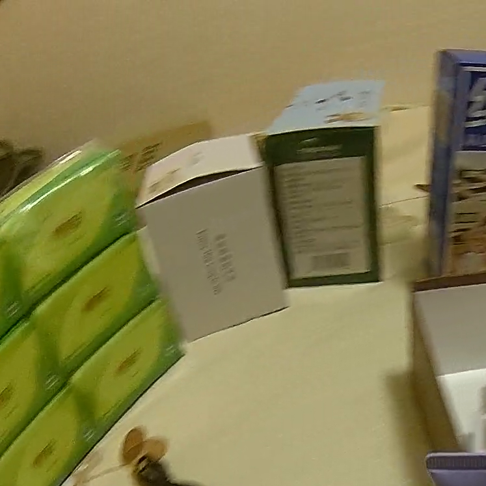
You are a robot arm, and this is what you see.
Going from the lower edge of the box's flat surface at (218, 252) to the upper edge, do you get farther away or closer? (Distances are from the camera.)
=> Closer.
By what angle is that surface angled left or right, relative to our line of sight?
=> Right by 6°.
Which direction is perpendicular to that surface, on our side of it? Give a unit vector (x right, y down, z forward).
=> (0.14, 0.43, -0.89)
